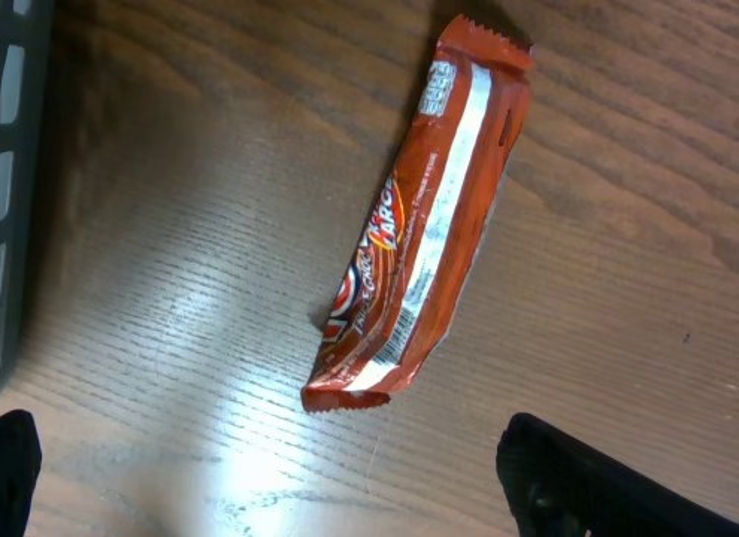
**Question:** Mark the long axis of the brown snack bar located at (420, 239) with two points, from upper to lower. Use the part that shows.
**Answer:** (504, 26) and (345, 427)

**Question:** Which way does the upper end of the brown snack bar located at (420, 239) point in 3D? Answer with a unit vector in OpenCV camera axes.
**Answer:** (0.33, -0.91, -0.23)

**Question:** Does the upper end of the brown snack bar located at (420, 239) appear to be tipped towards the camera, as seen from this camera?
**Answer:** yes

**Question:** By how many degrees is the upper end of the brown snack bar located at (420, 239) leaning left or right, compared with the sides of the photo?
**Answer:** right by 22°

